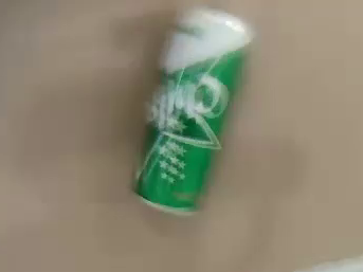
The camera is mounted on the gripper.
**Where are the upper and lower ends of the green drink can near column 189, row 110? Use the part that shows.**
column 221, row 12 and column 163, row 210

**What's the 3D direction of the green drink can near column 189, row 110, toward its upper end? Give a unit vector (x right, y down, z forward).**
[0.24, -0.95, -0.19]

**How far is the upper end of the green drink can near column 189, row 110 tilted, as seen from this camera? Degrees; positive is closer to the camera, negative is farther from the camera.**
8

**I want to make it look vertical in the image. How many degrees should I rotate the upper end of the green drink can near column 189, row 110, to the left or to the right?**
turn it to the left by 16°

